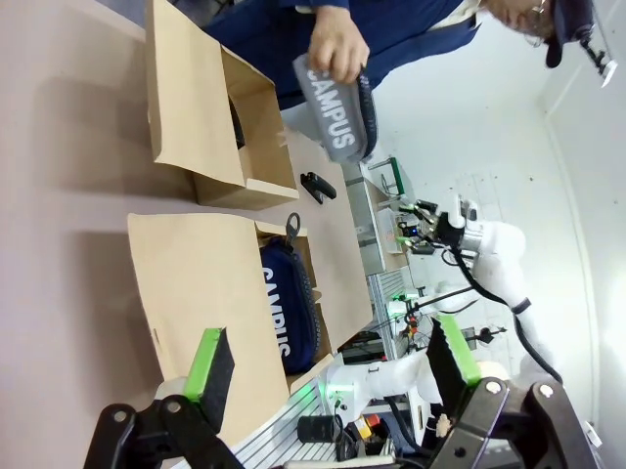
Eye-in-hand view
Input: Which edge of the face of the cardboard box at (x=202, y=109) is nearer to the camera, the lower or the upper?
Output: The lower edge.
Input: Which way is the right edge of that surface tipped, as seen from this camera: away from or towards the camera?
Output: Away.
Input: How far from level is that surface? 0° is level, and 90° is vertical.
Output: 9°.
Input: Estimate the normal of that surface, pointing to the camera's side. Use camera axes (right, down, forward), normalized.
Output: x=0.95, y=-0.23, z=-0.22
